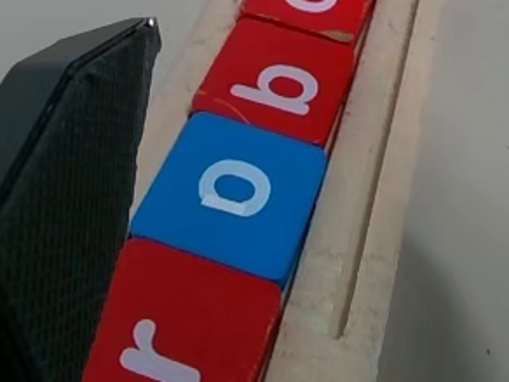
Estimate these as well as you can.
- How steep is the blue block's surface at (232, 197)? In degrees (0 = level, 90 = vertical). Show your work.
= Normal (right, down, forward): (0.02, -0.55, -0.83)
Up: (0.03, -0.53, -0.84)
Result: 1 degree.
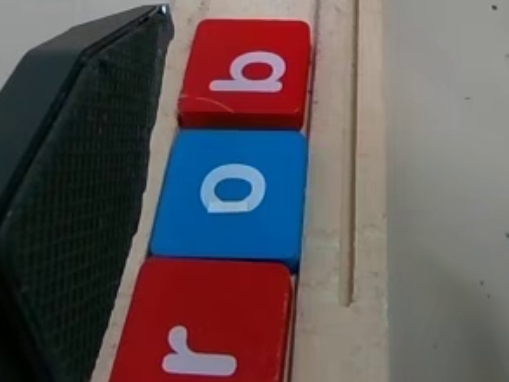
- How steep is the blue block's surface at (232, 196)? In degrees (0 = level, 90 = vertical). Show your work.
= Normal (right, down, forward): (-0.09, -0.50, -0.86)
Up: (-0.10, -0.49, -0.86)
Result: 1 degree.
